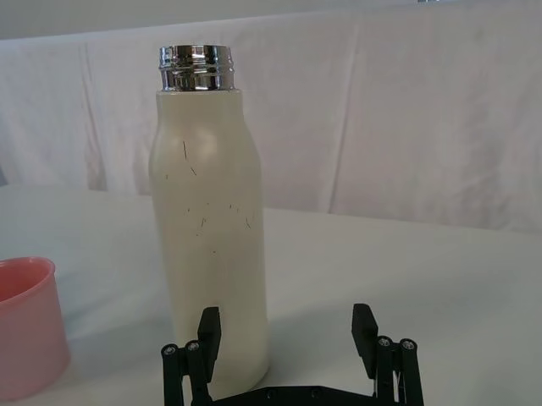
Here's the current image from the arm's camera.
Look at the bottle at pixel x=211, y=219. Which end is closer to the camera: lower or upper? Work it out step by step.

Ends: upper x=180, y=45; lower x=243, y=392
Axis, lower to upper (right, down, forward): (-0.12, -0.96, -0.27)
Result: the upper end

